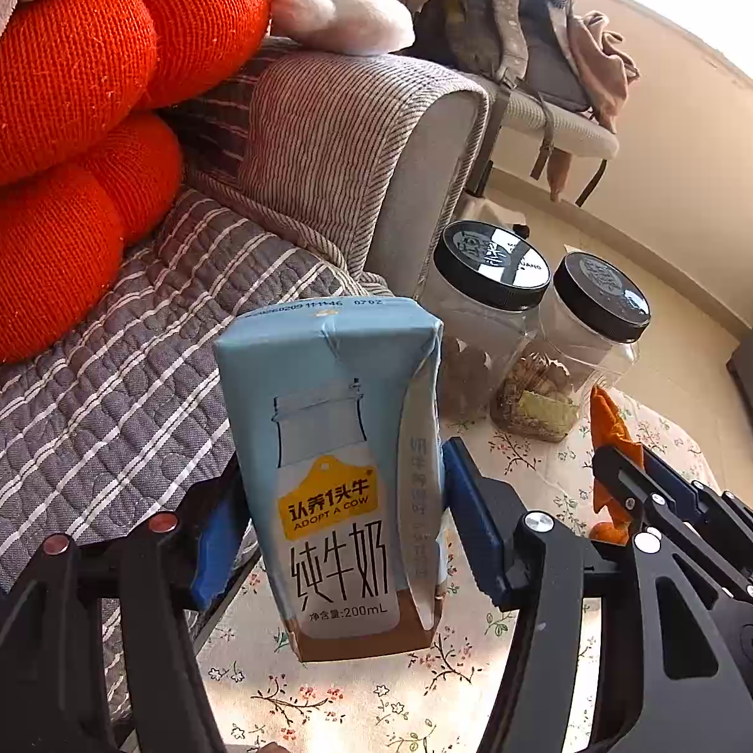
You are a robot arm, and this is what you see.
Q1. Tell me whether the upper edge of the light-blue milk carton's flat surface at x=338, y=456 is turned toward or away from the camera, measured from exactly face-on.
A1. Toward the camera.

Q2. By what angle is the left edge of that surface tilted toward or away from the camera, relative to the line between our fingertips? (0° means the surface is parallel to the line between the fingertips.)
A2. 5 degrees toward the camera.

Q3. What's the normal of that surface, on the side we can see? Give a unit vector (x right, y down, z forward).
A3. [0.16, 0.27, -0.95]

